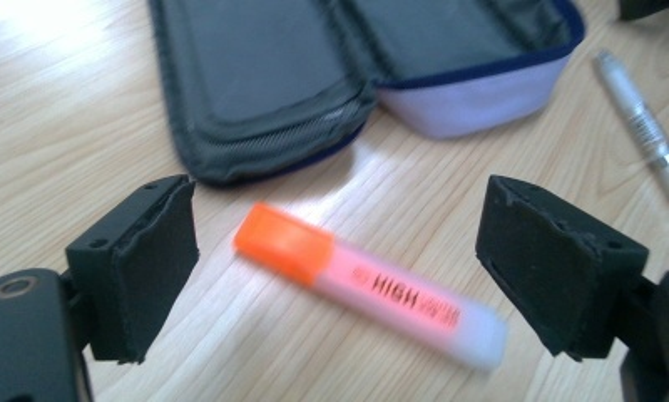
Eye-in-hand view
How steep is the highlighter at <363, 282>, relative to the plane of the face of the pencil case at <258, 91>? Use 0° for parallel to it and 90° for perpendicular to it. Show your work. Ends: right <504, 350>; left <241, 224>
Axis, left to right (right, down, forward): [0.91, 0.41, -0.09]
Other normal: [-0.07, -0.37, -0.93]
Result: 7°
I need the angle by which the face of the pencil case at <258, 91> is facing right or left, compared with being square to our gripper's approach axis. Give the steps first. Normal (right, down, forward): [-0.07, -0.37, -0.93]
Fingers: [-0.05, -0.30, 0.95]
Result: left by 9°
